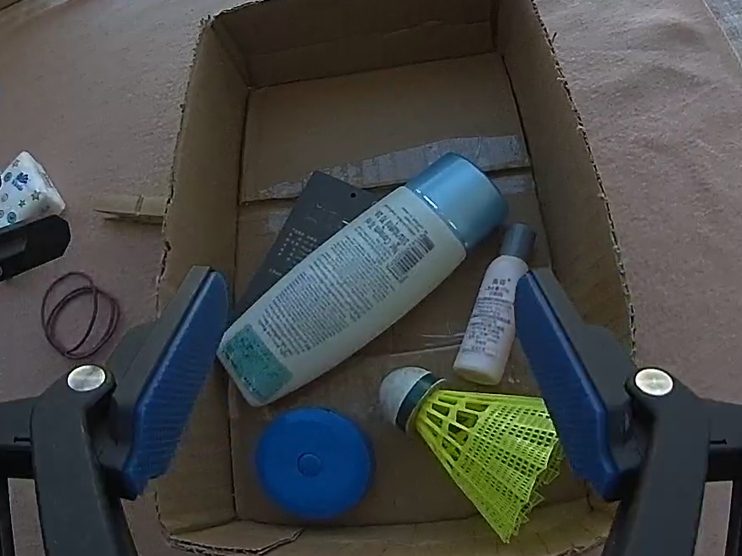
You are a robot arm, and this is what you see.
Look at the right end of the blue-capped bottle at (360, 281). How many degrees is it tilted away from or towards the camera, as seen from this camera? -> 2° away from the camera
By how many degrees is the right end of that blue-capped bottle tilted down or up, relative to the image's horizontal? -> 40° up
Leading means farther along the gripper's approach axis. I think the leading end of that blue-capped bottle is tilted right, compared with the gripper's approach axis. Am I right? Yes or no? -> yes
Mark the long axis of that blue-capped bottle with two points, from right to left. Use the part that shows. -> (485, 173) and (232, 383)
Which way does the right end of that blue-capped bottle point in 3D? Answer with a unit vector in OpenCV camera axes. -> (0.76, -0.64, 0.05)
